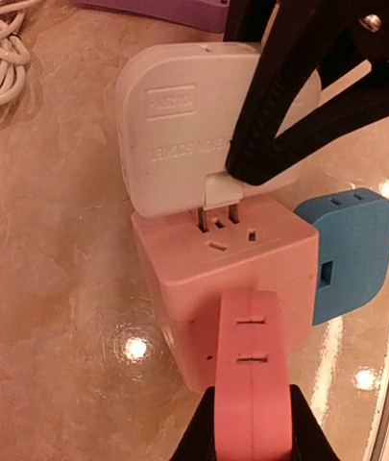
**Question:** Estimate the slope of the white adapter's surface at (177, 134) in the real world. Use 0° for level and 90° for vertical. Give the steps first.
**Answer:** Normal (right, down, forward): x=0.31, y=0.60, z=-0.74
Up: x=-0.06, y=-0.26, z=-0.96
Result: 58°.

